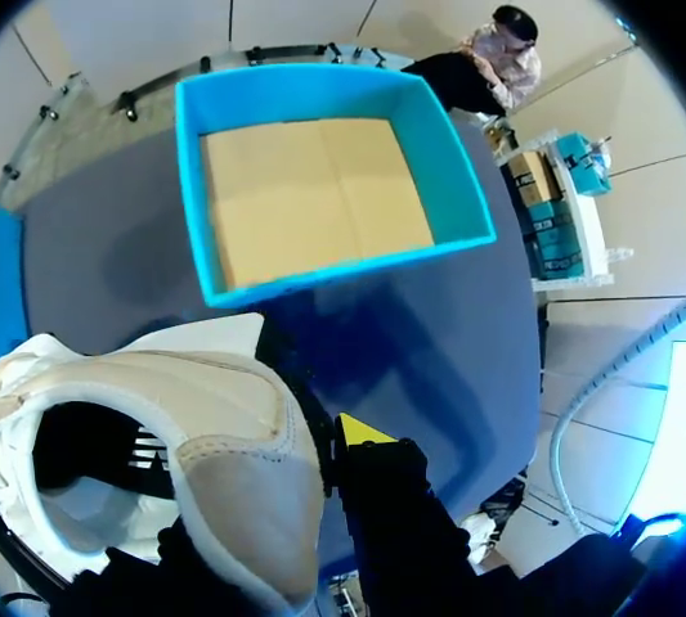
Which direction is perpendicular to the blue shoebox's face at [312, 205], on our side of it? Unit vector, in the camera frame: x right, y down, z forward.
[0.32, -0.02, -0.95]
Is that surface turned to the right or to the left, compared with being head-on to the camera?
right
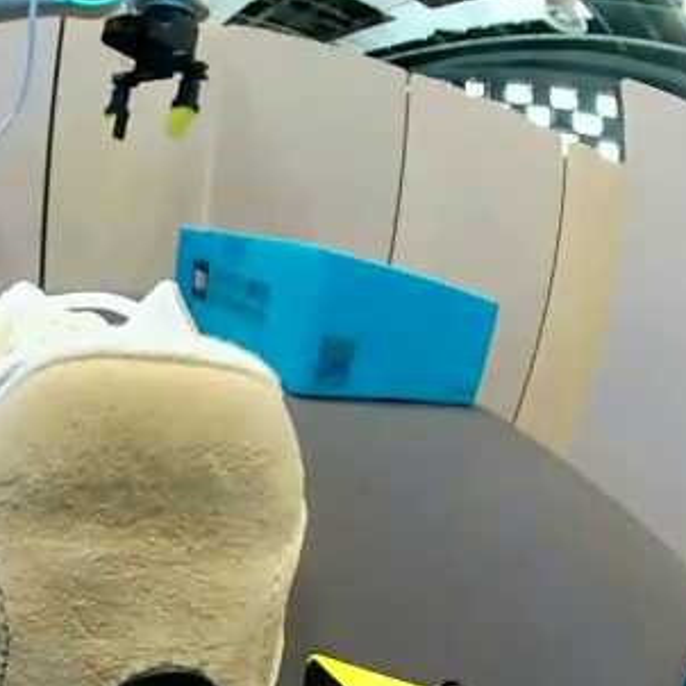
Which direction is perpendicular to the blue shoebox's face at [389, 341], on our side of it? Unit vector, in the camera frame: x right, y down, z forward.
[0.60, 0.27, -0.75]
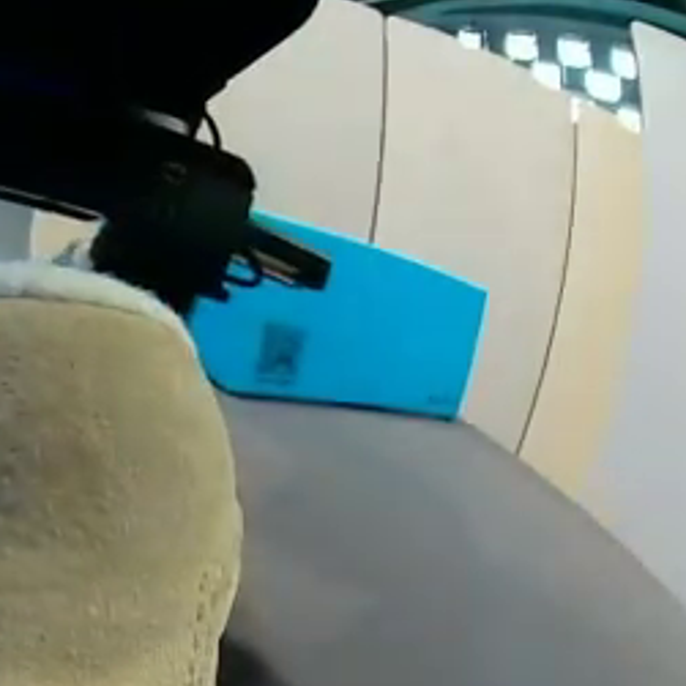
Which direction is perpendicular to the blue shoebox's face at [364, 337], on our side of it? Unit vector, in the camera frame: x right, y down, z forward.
[0.63, 0.28, -0.73]
